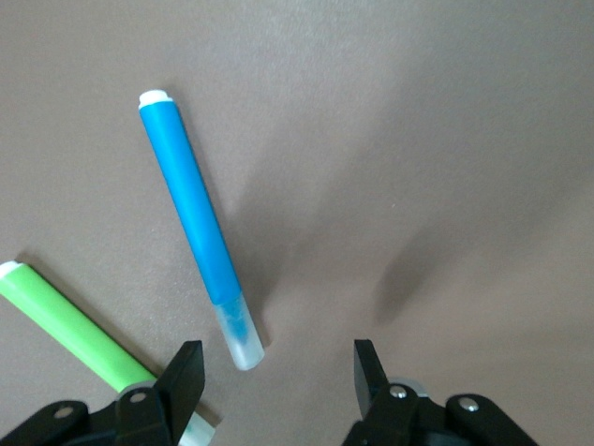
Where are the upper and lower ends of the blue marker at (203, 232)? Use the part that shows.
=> (153, 90) and (252, 367)
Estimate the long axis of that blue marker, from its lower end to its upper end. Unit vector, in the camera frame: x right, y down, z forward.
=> (-0.29, -0.94, -0.19)
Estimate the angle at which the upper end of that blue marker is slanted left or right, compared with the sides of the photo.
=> 20° left
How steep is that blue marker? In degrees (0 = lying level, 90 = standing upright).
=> 2°
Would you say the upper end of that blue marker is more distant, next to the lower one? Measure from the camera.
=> nope
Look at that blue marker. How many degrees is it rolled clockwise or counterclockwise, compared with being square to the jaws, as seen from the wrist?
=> 16° counterclockwise
